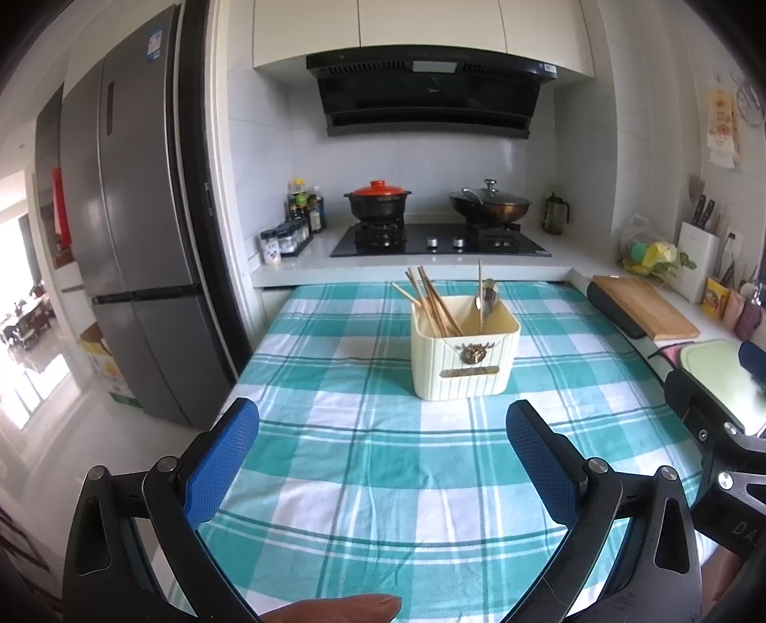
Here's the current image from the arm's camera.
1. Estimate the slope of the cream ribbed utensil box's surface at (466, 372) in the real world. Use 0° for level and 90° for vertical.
90 degrees.
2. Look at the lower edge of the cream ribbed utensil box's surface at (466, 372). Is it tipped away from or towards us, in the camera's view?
Away.
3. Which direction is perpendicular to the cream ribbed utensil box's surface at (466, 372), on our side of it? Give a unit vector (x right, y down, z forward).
[0.01, 0.49, -0.87]
